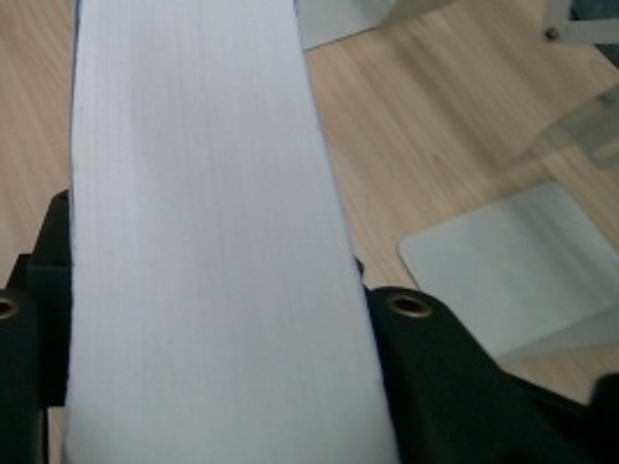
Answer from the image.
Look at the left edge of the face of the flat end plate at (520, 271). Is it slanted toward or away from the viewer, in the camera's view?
Toward

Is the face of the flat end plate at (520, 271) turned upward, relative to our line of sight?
Yes

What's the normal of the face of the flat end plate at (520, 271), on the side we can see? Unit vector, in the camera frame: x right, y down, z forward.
x=0.35, y=-0.32, z=-0.88

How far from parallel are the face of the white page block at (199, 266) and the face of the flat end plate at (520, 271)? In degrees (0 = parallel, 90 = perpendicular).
4 deg

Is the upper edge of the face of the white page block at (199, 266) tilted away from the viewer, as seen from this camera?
Yes

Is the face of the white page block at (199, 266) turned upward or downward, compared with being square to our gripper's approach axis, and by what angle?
Up by 44 deg

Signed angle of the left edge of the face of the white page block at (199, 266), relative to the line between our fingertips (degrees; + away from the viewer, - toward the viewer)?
1

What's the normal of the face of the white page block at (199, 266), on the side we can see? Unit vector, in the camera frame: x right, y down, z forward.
x=0.30, y=-0.36, z=-0.89

